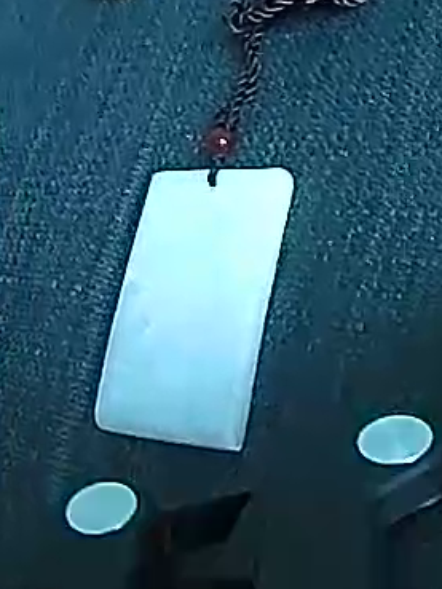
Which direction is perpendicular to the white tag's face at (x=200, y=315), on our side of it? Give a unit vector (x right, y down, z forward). x=-0.59, y=-0.35, z=-0.73
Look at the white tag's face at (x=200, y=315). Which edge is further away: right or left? The left edge.
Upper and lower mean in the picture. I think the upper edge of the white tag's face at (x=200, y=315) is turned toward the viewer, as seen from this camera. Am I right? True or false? False.
